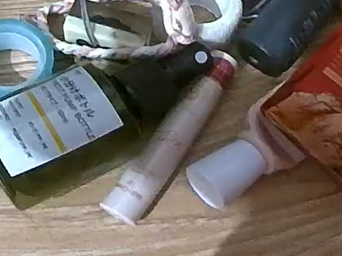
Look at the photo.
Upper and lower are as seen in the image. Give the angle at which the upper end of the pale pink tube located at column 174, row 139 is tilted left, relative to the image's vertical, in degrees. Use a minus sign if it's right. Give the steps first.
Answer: Ends: upper column 229, row 56; lower column 114, row 217
Result: -36
